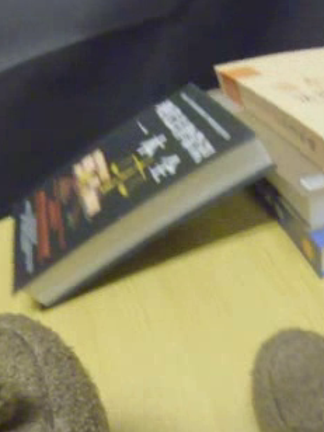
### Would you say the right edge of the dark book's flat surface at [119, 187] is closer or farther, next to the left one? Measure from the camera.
Closer

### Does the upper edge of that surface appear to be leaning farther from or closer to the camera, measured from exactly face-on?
Farther from the camera

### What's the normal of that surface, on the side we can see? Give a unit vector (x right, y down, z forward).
(-0.54, -0.57, -0.62)

